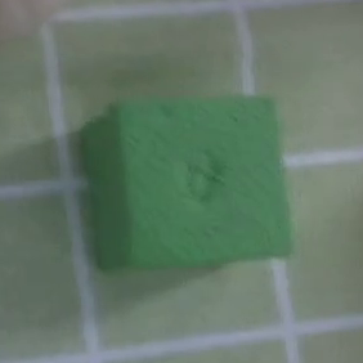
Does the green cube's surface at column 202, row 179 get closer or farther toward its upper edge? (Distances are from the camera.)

farther

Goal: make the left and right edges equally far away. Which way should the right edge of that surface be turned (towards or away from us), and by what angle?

turn it 19 degrees towards us

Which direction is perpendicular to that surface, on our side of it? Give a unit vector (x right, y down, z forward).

x=0.30, y=-0.16, z=-0.94

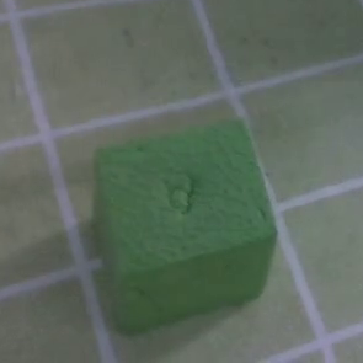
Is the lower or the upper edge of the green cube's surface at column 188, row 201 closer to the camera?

lower

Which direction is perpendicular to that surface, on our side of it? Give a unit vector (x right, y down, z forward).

x=0.03, y=-0.47, z=-0.88

